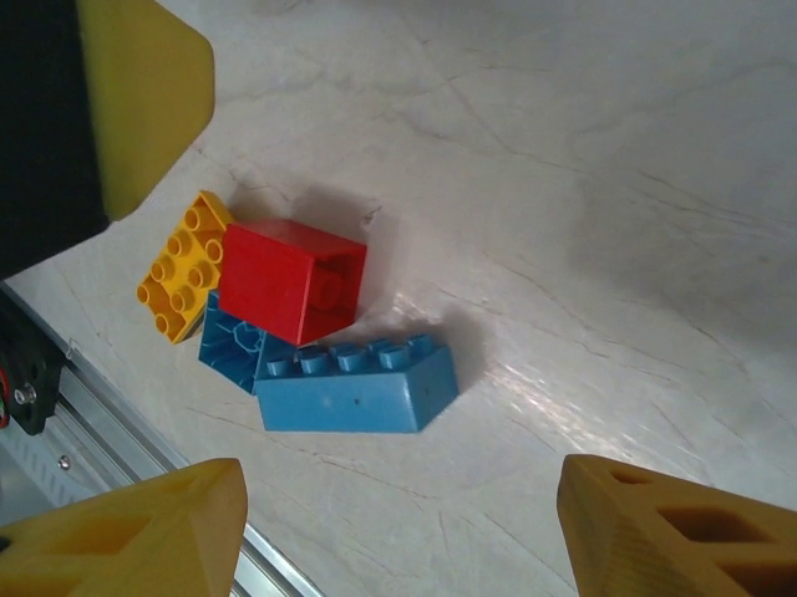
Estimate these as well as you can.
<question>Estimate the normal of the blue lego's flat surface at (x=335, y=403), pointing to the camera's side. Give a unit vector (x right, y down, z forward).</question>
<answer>[-0.47, 0.19, -0.86]</answer>
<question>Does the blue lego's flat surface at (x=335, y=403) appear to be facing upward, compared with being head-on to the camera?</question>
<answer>No</answer>
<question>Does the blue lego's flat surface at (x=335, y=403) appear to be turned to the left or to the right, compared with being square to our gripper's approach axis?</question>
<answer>Left</answer>
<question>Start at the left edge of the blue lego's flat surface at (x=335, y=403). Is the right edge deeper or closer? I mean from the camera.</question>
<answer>Closer</answer>
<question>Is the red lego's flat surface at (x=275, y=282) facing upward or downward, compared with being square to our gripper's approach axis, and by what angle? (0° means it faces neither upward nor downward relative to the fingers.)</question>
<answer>15° up</answer>
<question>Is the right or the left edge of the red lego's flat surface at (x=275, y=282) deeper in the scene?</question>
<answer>Left</answer>
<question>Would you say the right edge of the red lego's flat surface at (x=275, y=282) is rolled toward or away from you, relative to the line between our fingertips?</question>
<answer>Toward</answer>
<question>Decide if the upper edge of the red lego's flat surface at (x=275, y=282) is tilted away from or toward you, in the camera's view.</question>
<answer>Toward</answer>
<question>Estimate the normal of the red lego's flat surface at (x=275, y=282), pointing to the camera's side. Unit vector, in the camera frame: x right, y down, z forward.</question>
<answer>[-0.47, 0.17, -0.87]</answer>
